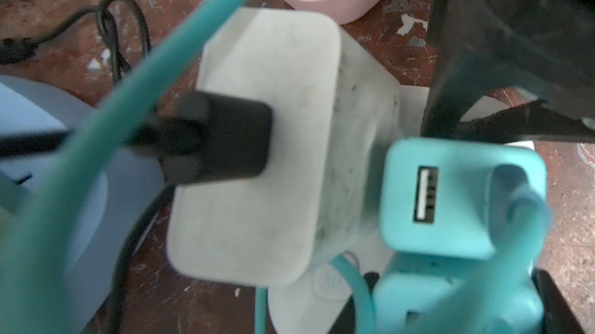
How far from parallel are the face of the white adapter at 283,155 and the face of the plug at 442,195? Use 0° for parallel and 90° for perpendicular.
3 degrees

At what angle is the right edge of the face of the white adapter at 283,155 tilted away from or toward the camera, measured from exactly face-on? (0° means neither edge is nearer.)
30 degrees toward the camera

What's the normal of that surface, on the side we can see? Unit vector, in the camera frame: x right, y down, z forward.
(-0.48, 0.02, -0.88)

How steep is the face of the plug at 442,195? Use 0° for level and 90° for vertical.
4 degrees

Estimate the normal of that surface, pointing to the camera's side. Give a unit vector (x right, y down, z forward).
(-0.48, -0.04, -0.88)

